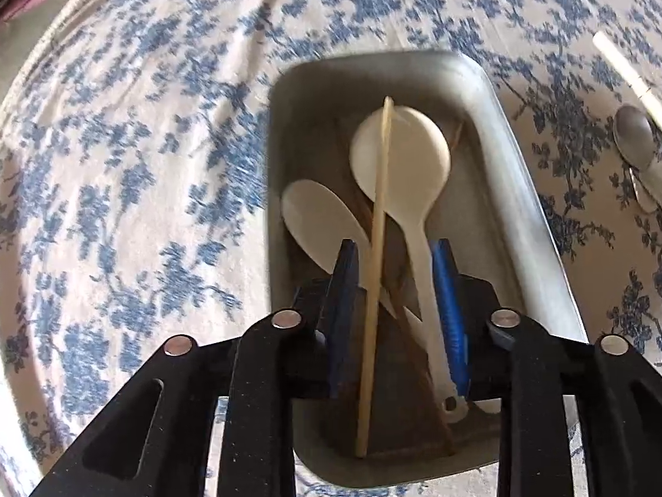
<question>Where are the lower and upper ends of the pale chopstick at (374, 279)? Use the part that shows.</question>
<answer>(362, 457) and (389, 97)</answer>
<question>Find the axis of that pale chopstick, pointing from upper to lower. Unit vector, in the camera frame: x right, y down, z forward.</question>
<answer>x=-0.12, y=0.97, z=-0.21</answer>
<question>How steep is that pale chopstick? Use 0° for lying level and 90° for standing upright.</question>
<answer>7 degrees</answer>
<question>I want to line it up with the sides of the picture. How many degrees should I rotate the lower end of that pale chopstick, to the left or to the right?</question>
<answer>Turn it 4 degrees right</answer>
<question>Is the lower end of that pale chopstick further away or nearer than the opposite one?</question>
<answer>Nearer</answer>
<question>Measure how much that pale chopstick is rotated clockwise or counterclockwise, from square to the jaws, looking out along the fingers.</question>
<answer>5 degrees CW</answer>
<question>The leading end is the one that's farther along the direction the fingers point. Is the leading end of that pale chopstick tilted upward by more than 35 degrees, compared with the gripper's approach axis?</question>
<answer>Yes</answer>
